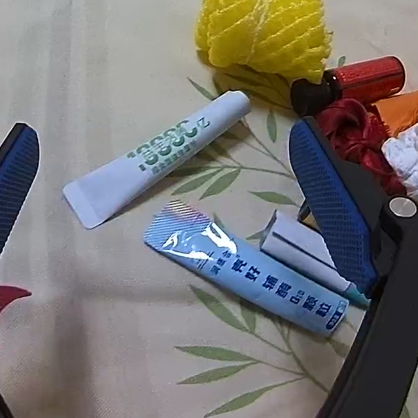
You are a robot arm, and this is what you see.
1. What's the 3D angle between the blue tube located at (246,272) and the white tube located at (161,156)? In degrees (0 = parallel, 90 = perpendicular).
72 deg
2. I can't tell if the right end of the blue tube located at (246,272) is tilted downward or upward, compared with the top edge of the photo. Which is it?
down
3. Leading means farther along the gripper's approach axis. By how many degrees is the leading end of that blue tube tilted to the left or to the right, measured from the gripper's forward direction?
53 deg left
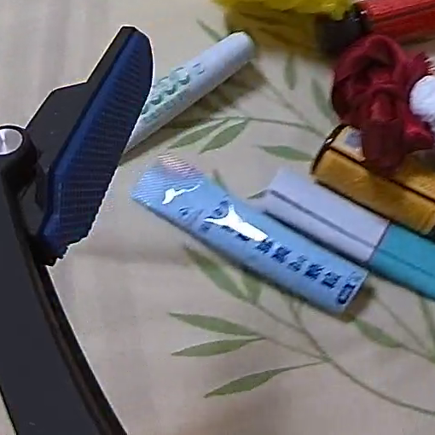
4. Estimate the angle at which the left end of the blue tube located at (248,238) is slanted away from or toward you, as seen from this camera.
17 deg away
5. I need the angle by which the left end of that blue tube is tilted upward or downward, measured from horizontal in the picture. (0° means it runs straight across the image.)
32 deg up
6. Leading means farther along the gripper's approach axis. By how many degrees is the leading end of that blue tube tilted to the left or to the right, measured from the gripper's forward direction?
59 deg left
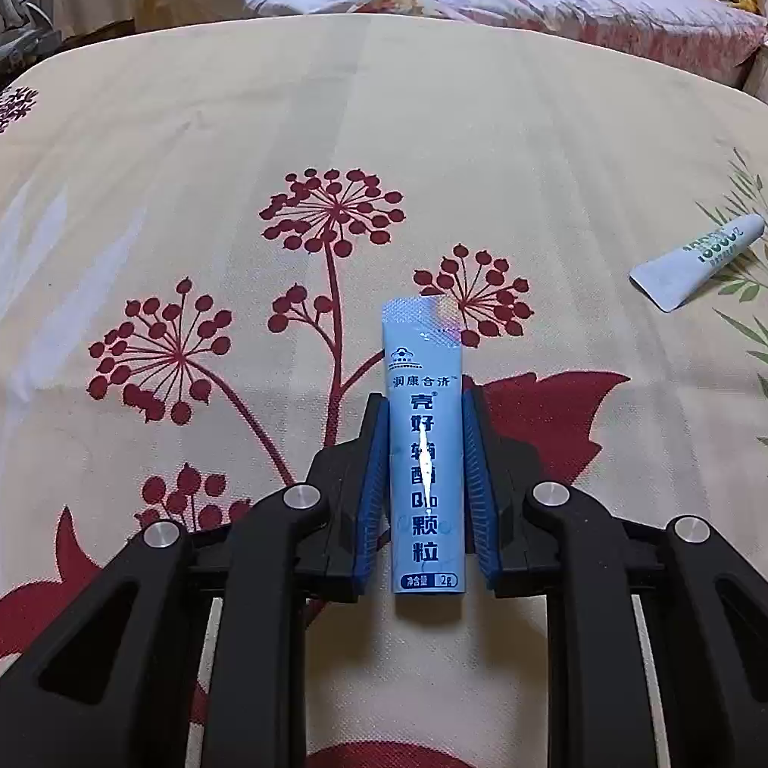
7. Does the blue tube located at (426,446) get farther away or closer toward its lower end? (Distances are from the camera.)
closer
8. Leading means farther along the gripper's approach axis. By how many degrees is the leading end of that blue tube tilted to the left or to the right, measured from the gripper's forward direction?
2 deg left
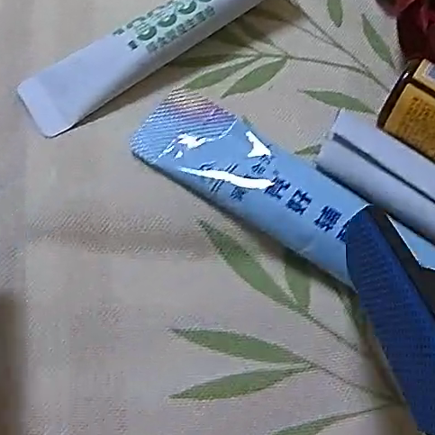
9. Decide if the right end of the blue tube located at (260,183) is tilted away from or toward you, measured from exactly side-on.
toward
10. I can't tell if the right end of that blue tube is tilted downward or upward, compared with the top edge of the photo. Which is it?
down
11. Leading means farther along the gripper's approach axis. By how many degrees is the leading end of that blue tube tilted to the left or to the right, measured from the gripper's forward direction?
45 deg left
